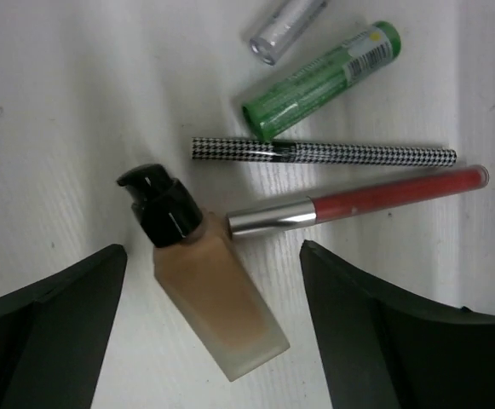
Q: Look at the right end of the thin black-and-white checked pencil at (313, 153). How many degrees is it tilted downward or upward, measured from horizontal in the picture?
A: down by 2 deg
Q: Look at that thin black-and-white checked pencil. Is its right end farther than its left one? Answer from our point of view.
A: yes
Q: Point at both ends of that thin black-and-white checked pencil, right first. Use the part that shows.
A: (457, 159) and (192, 148)
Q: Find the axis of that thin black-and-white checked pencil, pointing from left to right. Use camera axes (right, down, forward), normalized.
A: (0.96, 0.00, 0.29)
